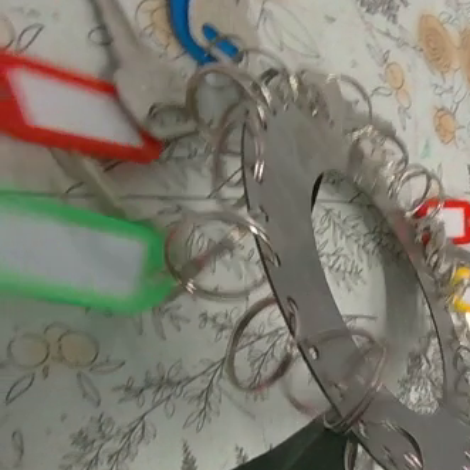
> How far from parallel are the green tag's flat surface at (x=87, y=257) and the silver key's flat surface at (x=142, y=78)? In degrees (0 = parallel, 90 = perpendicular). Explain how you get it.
Normal (right, down, forward): [0.56, -0.17, -0.81]
Other normal: [0.55, -0.19, -0.82]
Result: 1°.
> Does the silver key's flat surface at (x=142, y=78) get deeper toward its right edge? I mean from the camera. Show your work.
Normal (right, down, forward): [0.55, -0.19, -0.82]
Result: Yes.
